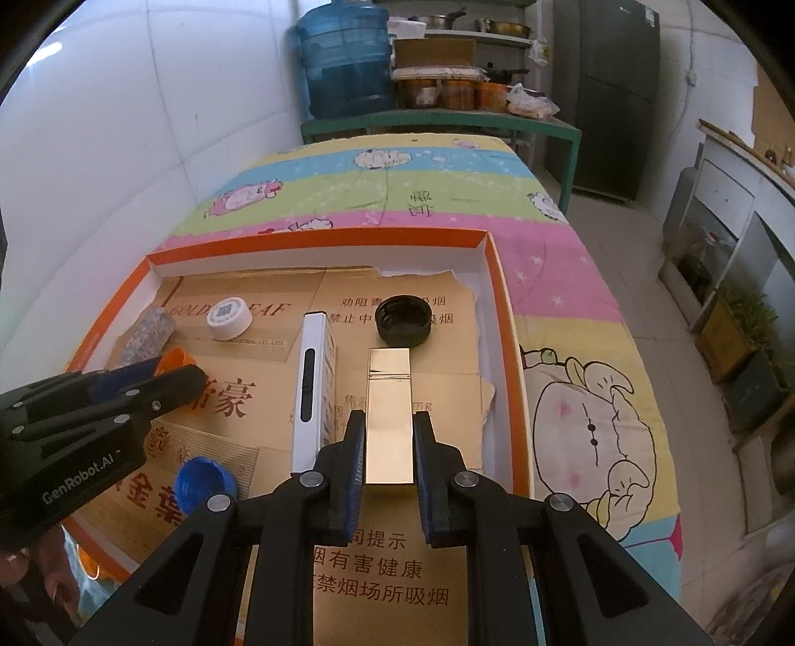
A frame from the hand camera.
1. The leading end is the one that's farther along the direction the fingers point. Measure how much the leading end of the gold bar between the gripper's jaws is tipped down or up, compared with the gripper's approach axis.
35° up
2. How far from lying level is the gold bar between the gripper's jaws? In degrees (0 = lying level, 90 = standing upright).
0°
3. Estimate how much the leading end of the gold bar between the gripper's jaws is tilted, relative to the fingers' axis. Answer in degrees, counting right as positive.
0
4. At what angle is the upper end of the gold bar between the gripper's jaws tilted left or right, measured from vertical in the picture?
0°
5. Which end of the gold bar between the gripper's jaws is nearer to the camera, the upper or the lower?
The lower end
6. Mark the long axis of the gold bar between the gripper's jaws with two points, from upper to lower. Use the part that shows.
<389, 348> and <388, 484>
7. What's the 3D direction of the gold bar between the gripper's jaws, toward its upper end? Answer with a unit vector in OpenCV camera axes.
[-0.01, -0.72, 0.69]
